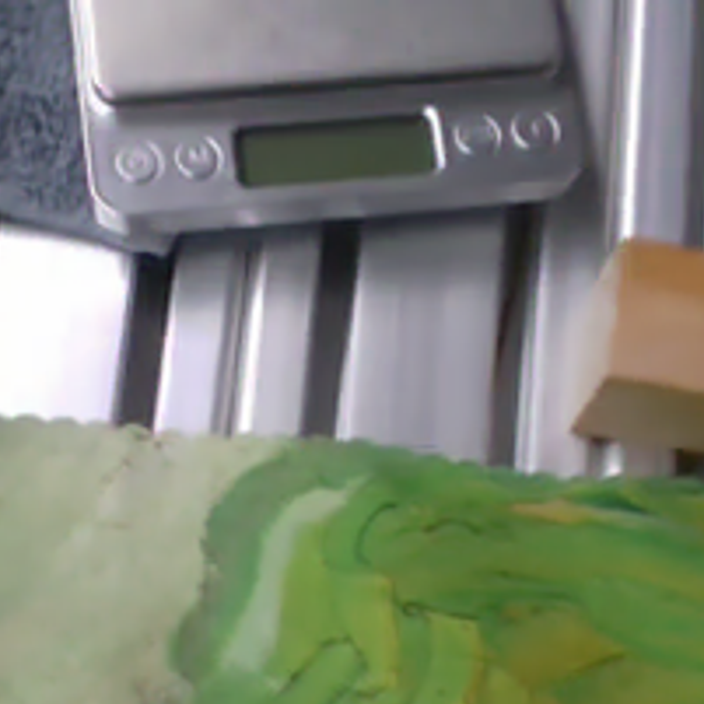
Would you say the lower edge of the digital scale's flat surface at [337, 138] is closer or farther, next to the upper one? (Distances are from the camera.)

closer

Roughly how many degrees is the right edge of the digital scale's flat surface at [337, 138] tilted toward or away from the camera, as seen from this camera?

away by 8 degrees

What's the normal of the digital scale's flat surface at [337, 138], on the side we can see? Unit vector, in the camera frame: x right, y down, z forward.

(0.15, -0.21, -0.97)

